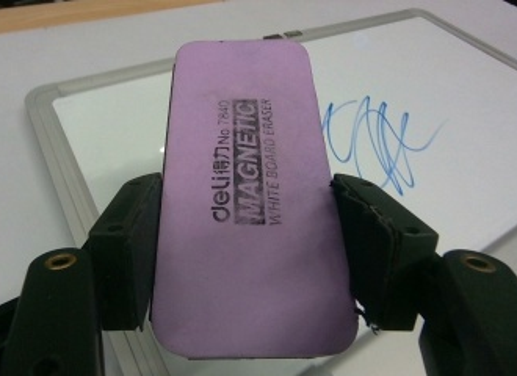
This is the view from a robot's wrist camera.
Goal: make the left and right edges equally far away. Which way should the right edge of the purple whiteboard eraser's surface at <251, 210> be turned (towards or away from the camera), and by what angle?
Turn it towards the camera by 6°.
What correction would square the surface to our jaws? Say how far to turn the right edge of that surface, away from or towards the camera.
0°.
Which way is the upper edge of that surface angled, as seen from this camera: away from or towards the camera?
Away from the camera.
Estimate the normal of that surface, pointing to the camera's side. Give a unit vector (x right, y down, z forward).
(0.12, -0.43, -0.89)
